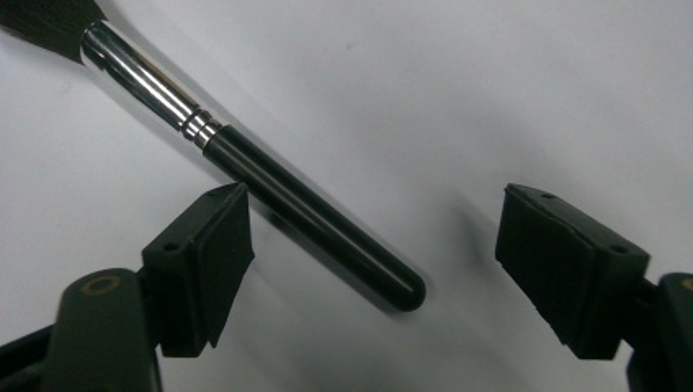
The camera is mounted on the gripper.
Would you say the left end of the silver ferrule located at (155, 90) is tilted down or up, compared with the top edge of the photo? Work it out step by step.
Ends: left (84, 32); right (212, 137)
Result: Up.
